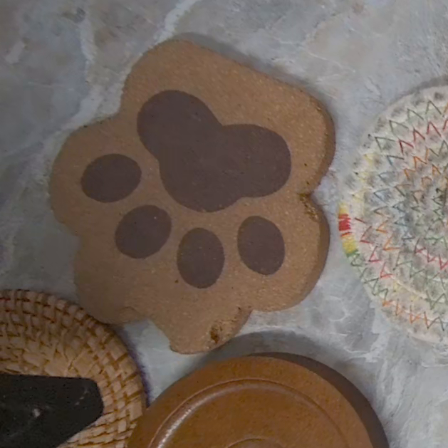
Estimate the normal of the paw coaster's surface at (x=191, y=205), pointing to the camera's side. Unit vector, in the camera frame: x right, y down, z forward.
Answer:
(-0.65, -0.06, -0.76)
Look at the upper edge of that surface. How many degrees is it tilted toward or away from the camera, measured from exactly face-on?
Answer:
6° away from the camera
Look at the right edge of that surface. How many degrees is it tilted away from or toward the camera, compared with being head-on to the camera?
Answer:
43° toward the camera
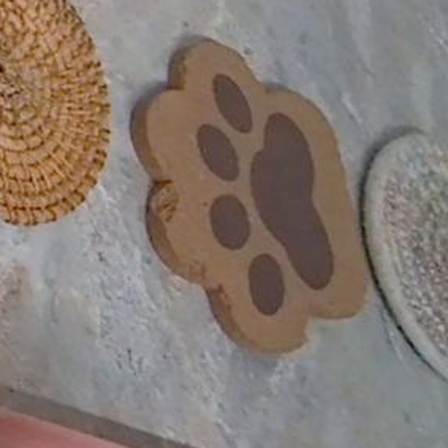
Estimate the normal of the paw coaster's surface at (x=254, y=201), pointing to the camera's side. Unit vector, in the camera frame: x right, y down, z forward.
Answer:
(0.81, -0.15, -0.56)
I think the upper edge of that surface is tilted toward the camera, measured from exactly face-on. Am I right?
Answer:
No
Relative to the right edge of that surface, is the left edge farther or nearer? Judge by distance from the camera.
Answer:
Nearer
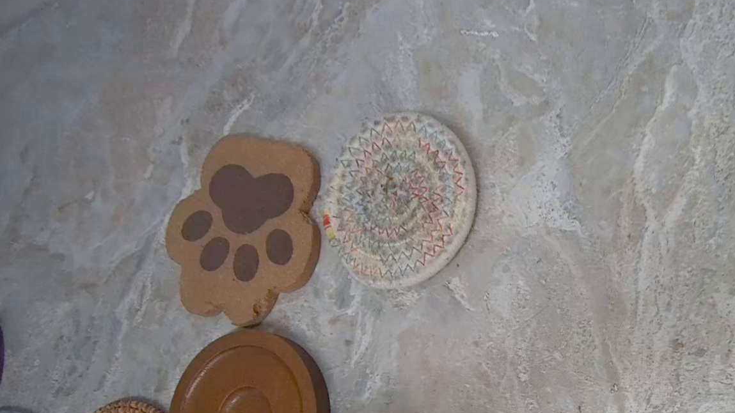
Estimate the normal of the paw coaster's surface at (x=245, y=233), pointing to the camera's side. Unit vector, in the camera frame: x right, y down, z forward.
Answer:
(-0.57, -0.40, -0.72)
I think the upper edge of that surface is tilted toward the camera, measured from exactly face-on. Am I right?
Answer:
No
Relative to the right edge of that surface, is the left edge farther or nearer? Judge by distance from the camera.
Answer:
Farther
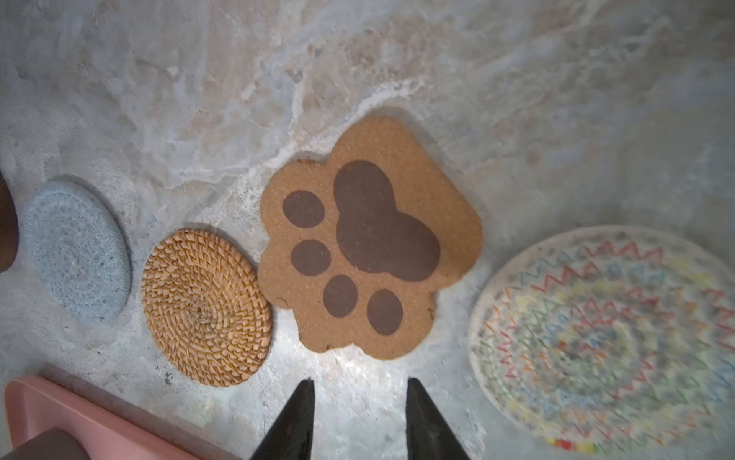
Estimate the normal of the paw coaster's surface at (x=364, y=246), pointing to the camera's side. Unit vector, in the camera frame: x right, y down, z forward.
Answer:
(-0.21, 0.13, -0.97)
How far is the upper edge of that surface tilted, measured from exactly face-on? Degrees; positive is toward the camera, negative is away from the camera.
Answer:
11
